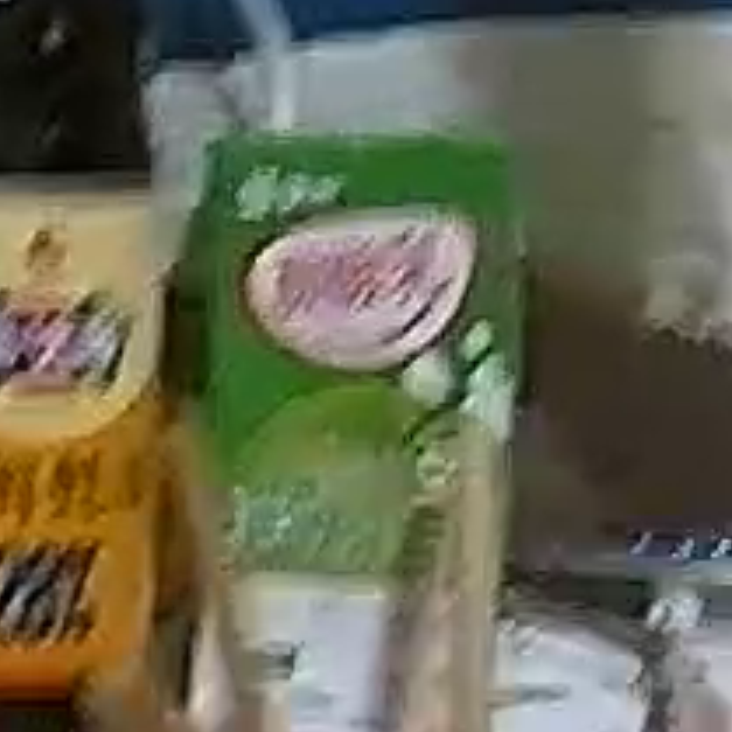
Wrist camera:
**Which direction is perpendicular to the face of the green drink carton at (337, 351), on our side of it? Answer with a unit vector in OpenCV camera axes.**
x=-0.03, y=0.11, z=-0.99

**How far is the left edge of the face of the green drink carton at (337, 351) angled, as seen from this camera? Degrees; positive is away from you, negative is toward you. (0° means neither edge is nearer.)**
2

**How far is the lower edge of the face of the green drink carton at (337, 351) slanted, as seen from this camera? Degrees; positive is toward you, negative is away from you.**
-6

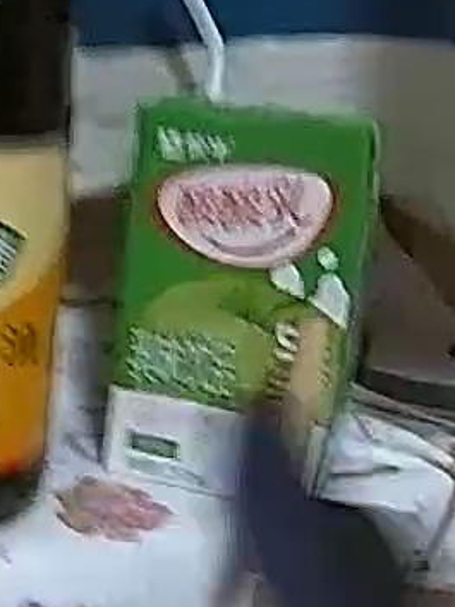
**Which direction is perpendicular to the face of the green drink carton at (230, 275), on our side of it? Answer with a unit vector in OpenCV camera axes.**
x=-0.22, y=0.23, z=-0.95

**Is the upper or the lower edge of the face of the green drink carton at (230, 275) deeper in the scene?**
Lower.

